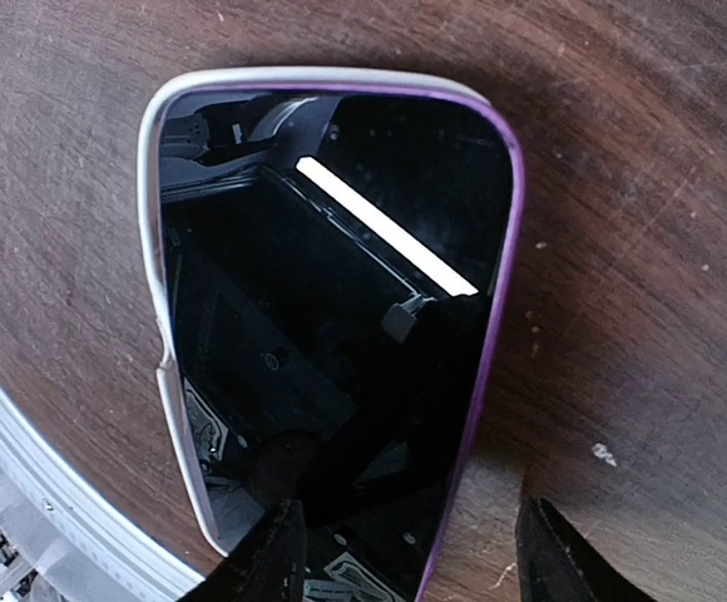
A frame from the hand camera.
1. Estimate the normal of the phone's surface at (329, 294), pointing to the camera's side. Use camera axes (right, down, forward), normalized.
[-0.28, 0.33, -0.90]
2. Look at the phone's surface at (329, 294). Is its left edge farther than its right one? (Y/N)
Y
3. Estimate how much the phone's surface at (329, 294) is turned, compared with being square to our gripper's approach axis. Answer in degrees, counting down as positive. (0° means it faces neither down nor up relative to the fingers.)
-5
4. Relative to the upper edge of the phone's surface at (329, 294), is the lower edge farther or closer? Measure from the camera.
farther
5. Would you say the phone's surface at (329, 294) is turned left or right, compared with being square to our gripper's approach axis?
left
